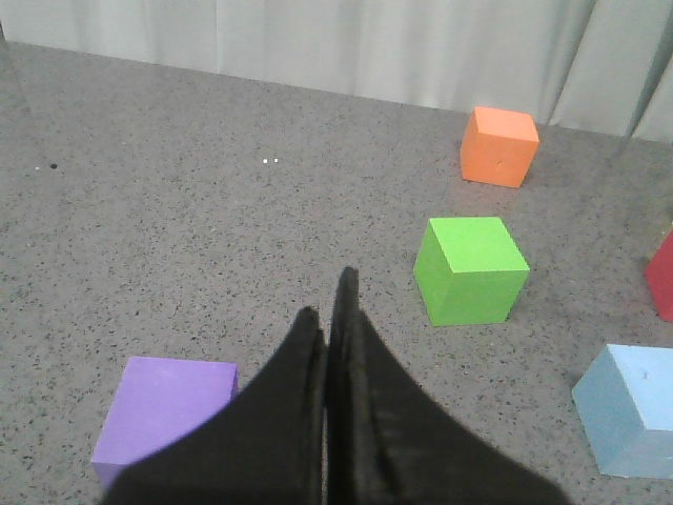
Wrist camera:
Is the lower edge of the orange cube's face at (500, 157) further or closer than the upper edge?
further

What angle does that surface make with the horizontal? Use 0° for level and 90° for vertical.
89°

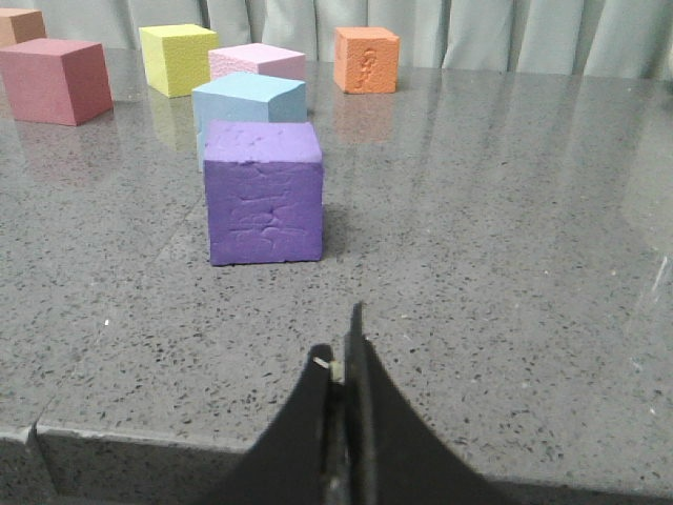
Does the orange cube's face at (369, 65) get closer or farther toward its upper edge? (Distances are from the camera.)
closer

